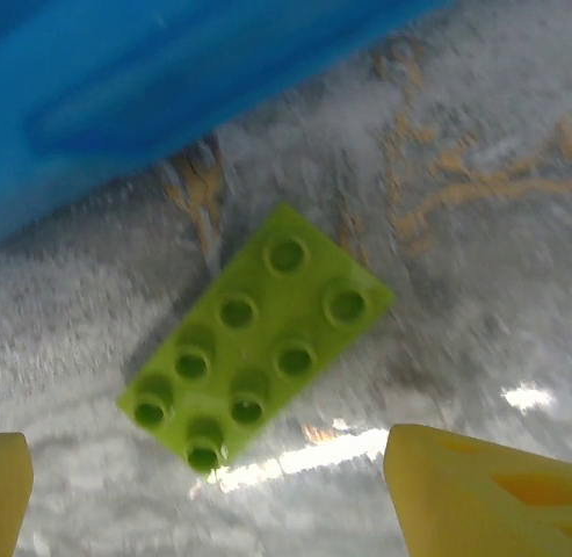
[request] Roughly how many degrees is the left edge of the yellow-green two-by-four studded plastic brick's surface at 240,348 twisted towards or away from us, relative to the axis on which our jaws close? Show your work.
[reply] Normal (right, down, forward): x=-0.04, y=0.17, z=-0.98
Line between the fingertips: x=0.98, y=-0.02, z=0.18
Result: away from us by 13 degrees
